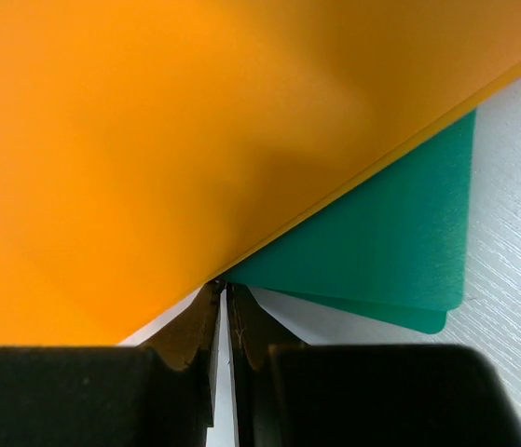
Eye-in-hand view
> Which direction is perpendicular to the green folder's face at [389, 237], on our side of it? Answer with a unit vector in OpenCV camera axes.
[-0.34, 0.30, -0.89]
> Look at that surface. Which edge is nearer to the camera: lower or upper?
Upper
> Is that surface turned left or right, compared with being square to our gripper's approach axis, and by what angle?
28 degrees left
